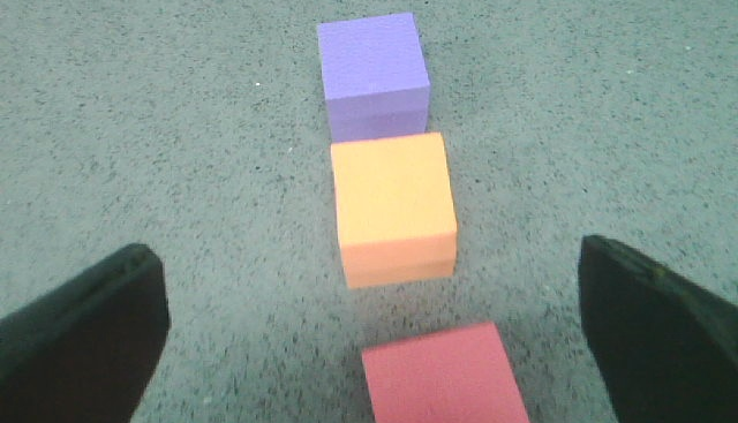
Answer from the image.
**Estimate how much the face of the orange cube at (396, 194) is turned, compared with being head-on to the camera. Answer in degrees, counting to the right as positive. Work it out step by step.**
Normal (right, down, forward): x=-0.06, y=-0.44, z=-0.89
Result: -1

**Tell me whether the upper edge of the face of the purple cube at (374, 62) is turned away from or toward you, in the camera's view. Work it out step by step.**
Normal (right, down, forward): x=-0.05, y=-0.44, z=-0.90
Result: Away from me.

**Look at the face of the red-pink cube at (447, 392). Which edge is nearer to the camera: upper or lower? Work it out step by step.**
Normal (right, down, forward): x=-0.06, y=-0.43, z=-0.90
Result: The lower edge.

